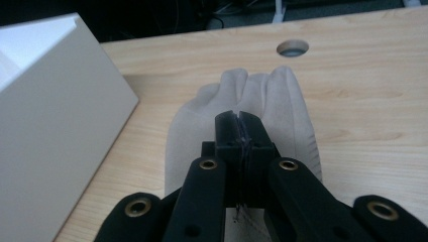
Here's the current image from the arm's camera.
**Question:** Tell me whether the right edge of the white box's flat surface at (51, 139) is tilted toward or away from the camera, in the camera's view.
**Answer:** Away from the camera.

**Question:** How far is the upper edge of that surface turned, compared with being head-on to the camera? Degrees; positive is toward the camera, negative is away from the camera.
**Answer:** 7

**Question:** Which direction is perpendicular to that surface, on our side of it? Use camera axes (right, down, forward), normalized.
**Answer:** x=0.94, y=0.05, z=-0.35

